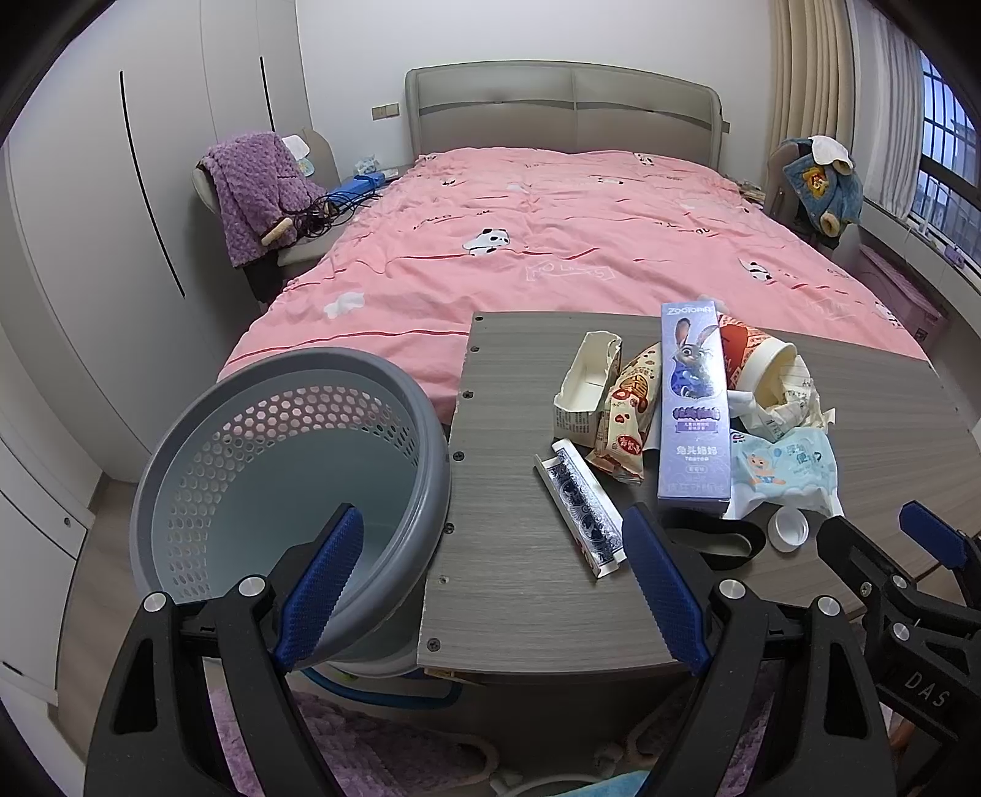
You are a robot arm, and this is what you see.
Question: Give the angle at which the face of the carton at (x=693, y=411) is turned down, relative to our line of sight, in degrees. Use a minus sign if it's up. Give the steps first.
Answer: Normal (right, down, forward): x=-0.41, y=-0.53, z=-0.74
Result: -31

